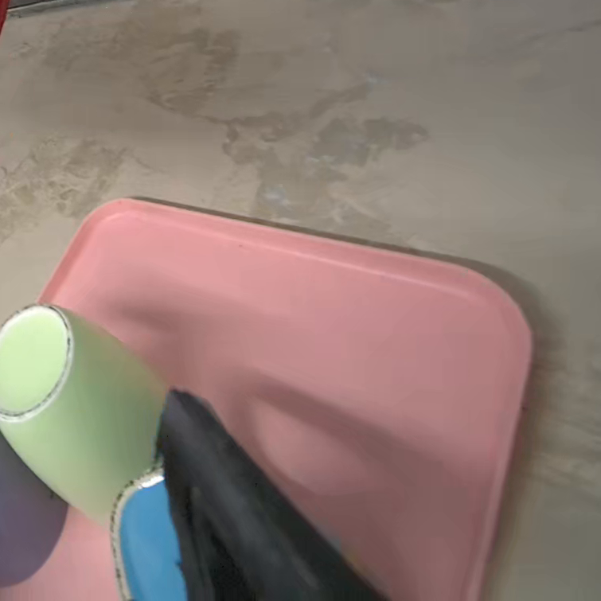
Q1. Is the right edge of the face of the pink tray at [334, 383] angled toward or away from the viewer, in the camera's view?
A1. toward the viewer

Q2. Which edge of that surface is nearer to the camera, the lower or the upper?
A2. the lower edge

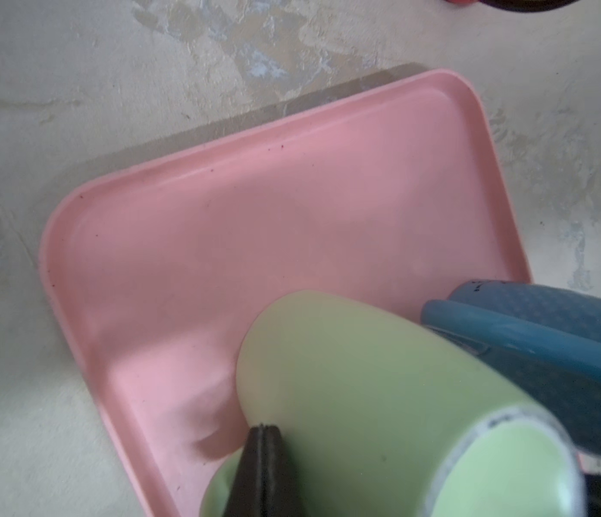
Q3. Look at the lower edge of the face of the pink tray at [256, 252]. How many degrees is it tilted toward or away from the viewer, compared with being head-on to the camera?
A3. 0 degrees

